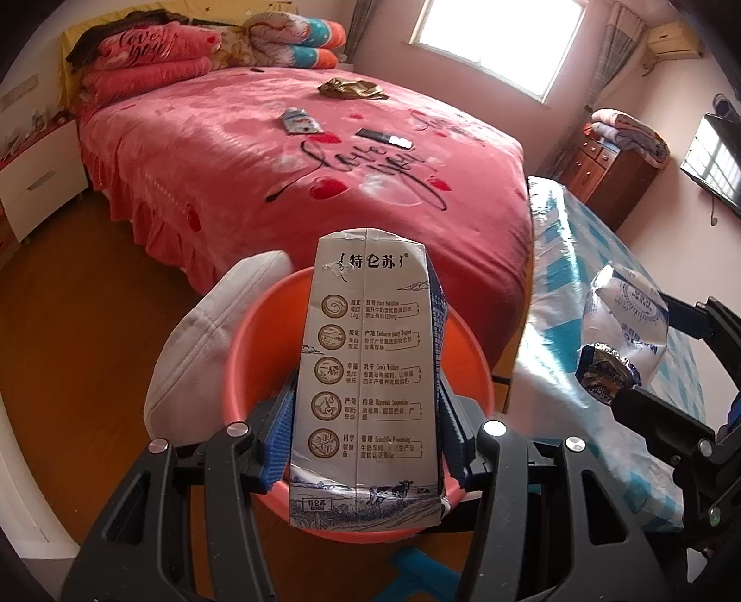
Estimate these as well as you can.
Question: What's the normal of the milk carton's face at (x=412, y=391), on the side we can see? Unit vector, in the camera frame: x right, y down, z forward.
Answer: x=-0.01, y=-0.51, z=-0.86

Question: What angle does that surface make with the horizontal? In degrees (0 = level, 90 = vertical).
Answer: 17°

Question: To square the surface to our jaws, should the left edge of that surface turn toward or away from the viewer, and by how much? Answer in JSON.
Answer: {"turn": "toward", "degrees": 2}

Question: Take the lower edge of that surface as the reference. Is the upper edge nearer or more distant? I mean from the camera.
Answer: more distant

